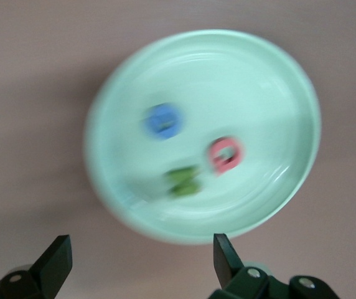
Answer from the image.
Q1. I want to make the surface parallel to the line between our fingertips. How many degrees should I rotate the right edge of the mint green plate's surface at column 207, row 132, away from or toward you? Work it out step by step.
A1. Normal (right, down, forward): [0.06, 0.38, -0.92]
Line between the fingertips: [1.00, -0.01, 0.09]
Result: Turn it 1° away from me

